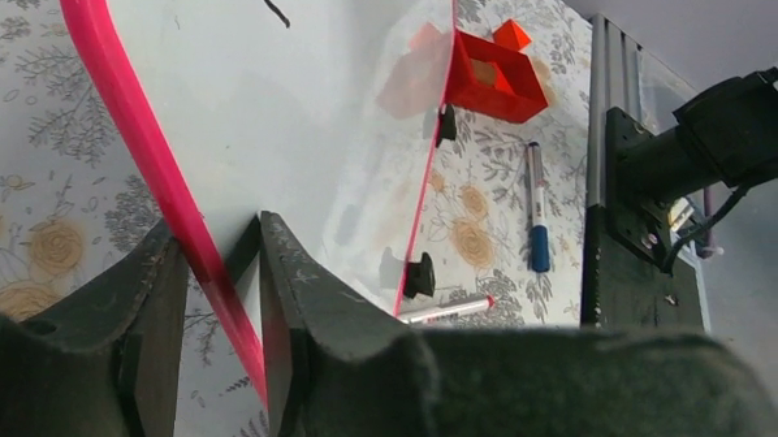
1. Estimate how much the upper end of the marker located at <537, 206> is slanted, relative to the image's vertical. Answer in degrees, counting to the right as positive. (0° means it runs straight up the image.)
-3
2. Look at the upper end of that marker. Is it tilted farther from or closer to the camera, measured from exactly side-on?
farther from the camera
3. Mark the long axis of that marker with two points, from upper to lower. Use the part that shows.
<534, 142> and <540, 272>
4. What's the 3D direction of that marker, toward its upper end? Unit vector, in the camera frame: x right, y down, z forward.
x=0.14, y=-0.78, z=0.61
